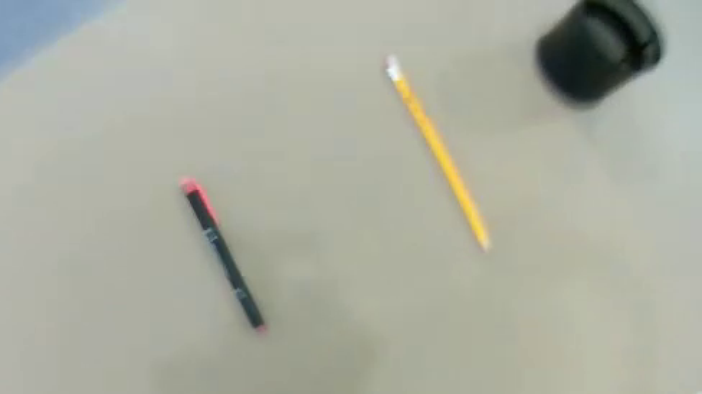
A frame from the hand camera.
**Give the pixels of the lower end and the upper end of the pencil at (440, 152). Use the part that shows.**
(488, 248) and (385, 58)

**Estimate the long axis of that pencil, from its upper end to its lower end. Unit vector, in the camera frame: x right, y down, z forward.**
[0.45, 0.88, -0.14]

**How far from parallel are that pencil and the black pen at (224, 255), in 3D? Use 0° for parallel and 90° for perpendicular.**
1°

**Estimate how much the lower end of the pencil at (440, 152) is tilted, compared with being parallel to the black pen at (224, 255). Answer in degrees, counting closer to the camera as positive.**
-1

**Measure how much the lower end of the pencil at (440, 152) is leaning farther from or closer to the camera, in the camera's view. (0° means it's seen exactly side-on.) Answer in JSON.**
{"direction": "closer", "degrees": 8}

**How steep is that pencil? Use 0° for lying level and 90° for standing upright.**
0°

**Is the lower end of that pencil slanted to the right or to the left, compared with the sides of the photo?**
right

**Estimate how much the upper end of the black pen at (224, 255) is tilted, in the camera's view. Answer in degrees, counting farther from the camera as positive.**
9

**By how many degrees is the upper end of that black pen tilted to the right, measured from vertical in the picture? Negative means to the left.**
-26

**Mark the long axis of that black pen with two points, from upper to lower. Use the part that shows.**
(187, 178) and (260, 332)

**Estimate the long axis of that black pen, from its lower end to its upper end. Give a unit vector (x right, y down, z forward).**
[-0.44, -0.89, 0.14]

